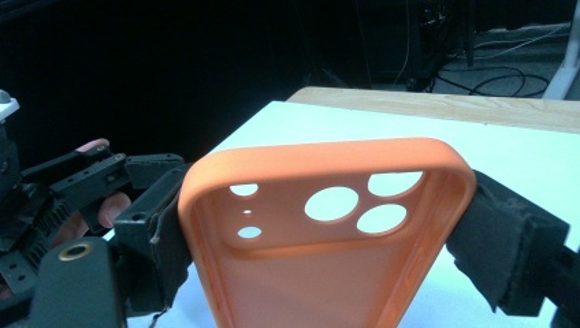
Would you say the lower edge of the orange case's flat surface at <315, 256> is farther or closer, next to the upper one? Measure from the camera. Farther
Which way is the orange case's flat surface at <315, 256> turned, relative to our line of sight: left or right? Right
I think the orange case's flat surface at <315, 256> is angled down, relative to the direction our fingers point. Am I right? Yes
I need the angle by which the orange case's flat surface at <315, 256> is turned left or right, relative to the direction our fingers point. 4 degrees right
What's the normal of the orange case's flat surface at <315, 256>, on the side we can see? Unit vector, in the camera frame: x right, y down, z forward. x=0.07, y=0.55, z=-0.83
